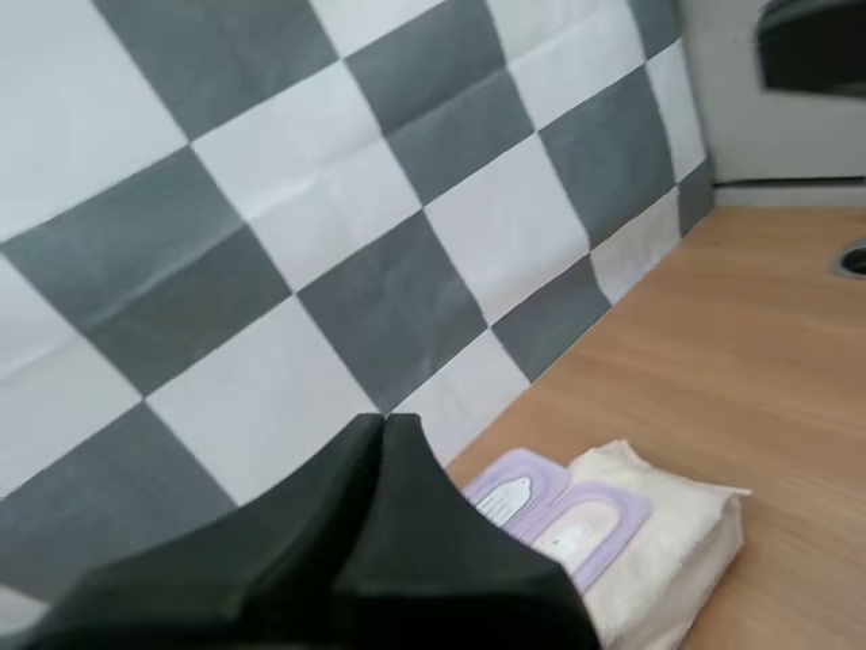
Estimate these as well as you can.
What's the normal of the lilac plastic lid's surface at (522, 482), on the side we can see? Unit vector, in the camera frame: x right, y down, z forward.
[-0.34, -0.84, -0.42]
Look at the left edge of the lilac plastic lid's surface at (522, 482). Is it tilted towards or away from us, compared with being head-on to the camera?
Away
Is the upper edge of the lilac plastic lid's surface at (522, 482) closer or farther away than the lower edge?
Farther away
